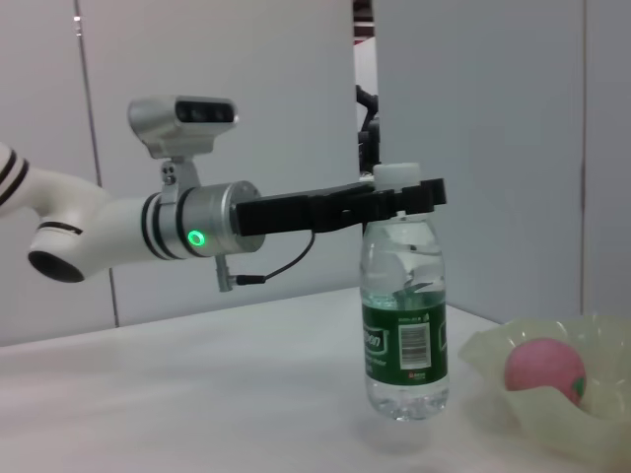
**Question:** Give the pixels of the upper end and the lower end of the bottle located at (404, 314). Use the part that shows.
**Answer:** (398, 213) and (409, 420)

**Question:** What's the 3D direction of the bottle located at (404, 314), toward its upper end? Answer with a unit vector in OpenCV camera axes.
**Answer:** [-0.06, -0.99, -0.09]

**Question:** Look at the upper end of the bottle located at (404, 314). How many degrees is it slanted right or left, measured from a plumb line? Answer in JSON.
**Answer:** {"direction": "left", "degrees": 1}

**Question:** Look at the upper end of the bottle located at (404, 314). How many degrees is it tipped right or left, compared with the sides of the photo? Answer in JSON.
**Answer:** {"direction": "left", "degrees": 3}

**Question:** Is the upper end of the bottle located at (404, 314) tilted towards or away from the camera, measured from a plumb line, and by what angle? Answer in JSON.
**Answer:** {"direction": "away", "degrees": 4}

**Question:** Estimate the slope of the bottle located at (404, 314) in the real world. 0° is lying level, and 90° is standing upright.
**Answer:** 86°

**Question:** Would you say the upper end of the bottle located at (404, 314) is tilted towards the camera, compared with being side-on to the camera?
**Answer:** Yes

